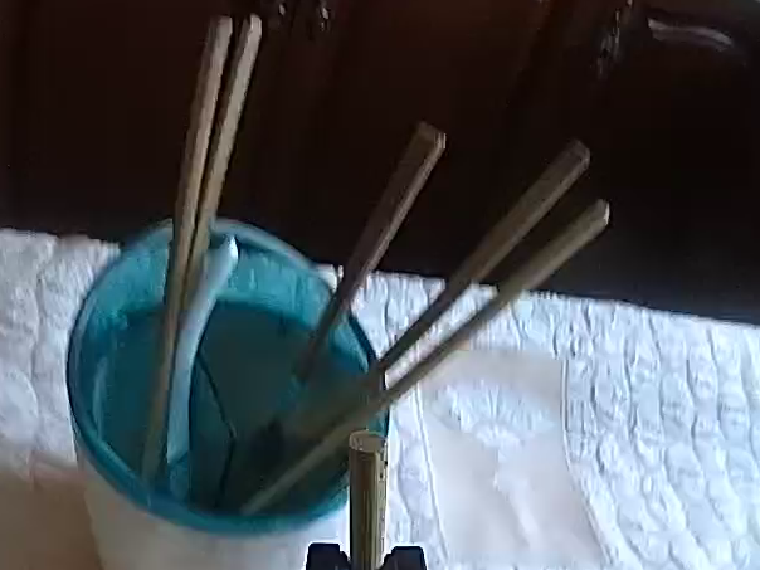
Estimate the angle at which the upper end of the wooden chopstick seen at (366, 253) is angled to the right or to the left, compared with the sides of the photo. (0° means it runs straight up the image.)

to the right by 30 deg

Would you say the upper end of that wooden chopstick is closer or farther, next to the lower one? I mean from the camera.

closer

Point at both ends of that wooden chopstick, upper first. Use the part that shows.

(438, 129) and (296, 378)

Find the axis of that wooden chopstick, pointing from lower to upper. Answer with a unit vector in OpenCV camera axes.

x=0.48, y=-0.81, z=-0.34

